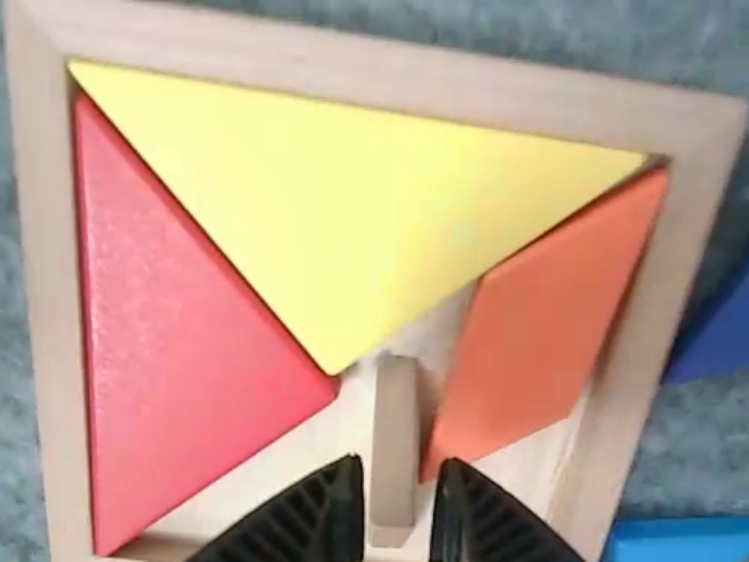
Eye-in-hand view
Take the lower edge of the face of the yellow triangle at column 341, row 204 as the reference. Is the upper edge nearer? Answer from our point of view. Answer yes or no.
yes
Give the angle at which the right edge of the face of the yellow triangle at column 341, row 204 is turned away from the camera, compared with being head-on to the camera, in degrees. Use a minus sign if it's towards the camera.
-8
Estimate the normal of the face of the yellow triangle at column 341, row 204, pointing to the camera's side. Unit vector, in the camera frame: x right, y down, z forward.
x=-0.09, y=0.31, z=-0.95
